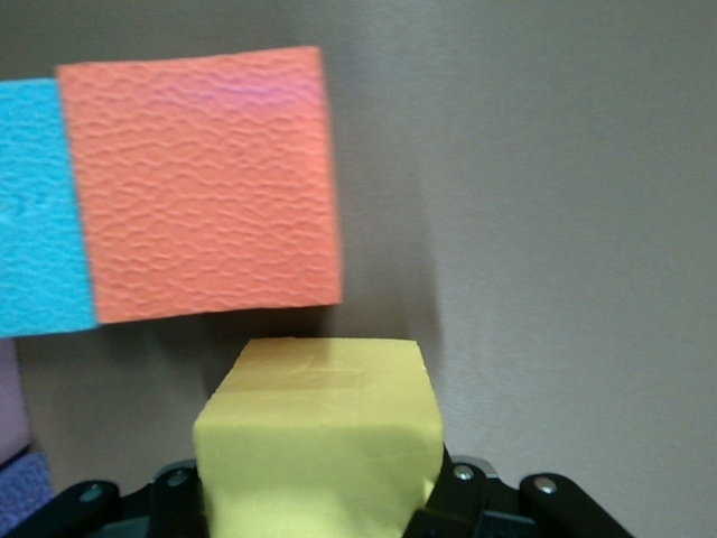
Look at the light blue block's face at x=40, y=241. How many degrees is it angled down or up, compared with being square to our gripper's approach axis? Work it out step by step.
Normal (right, down, forward): [0.05, 0.11, -0.99]
Fingers: [0.00, -0.11, 0.99]
Result: 0°
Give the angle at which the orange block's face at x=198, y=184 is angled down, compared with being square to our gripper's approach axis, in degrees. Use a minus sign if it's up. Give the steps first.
Normal (right, down, forward): [0.03, 0.13, -0.99]
Fingers: [0.00, -0.11, 0.99]
Result: 1
